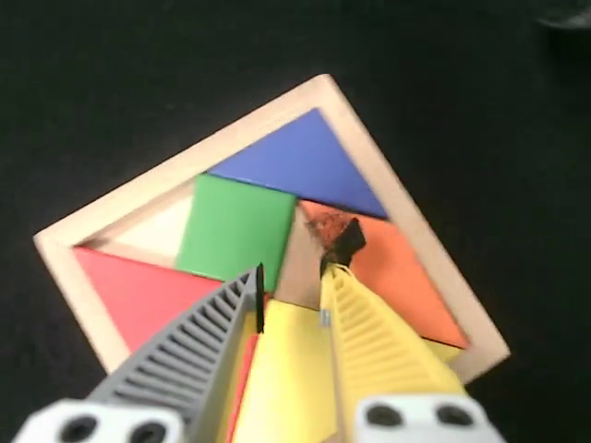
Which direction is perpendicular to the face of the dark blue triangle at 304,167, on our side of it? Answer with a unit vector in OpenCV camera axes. x=0.05, y=-0.12, z=-0.99
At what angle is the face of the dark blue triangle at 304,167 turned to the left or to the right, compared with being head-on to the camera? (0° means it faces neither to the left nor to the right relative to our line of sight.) right by 4 deg
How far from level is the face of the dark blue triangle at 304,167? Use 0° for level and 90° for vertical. 1 deg
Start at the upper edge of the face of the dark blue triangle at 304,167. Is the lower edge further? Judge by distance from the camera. no
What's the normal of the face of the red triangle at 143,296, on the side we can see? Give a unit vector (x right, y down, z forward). x=0.03, y=-0.13, z=-0.99
